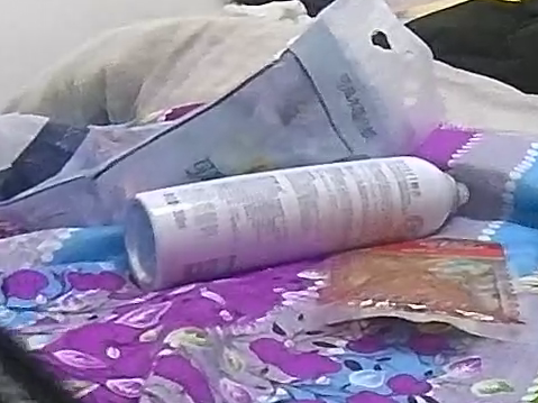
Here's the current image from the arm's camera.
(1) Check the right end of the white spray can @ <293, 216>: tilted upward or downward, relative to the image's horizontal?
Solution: upward
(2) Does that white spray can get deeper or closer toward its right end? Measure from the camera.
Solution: deeper
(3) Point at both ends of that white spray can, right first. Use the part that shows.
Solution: <463, 193> and <126, 252>
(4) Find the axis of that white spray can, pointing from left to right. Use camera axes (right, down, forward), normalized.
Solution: (0.88, -0.14, 0.46)
